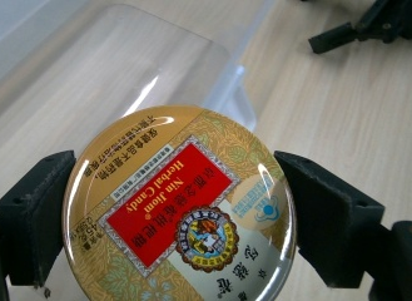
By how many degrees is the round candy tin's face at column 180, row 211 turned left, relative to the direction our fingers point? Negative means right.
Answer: -1
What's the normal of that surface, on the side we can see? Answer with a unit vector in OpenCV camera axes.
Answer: x=0.21, y=-0.31, z=-0.93
